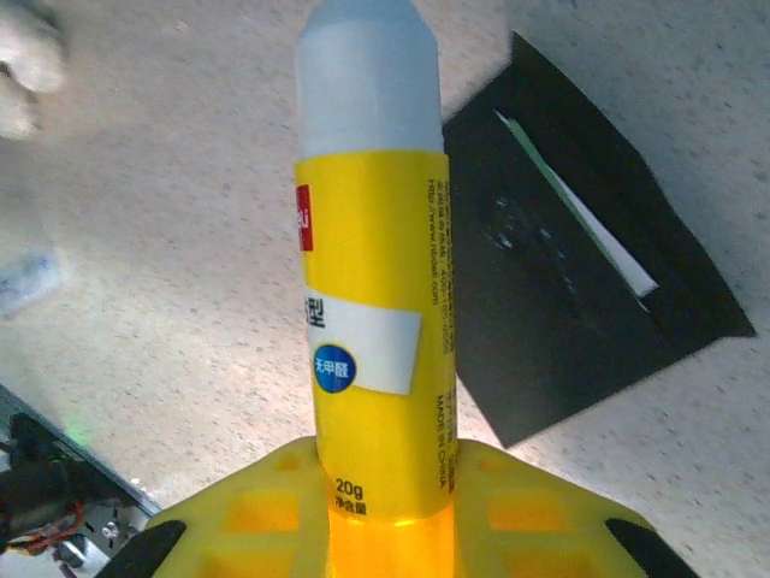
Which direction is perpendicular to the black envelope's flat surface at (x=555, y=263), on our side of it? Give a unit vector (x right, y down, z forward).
x=-0.47, y=0.07, z=-0.88
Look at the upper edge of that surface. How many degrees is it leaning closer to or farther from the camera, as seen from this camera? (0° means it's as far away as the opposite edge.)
Closer by 1 degree
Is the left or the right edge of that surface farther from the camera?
Left
